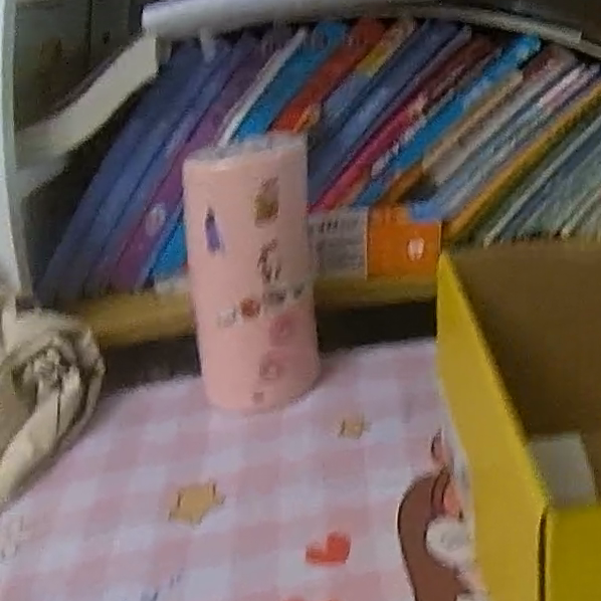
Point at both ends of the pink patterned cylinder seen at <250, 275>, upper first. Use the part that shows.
<246, 139> and <266, 411>

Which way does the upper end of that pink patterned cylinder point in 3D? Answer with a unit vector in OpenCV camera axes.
x=-0.11, y=-0.93, z=-0.34

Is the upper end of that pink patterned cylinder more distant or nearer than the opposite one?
nearer

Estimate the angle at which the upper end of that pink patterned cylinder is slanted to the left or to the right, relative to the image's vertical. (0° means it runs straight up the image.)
4° left

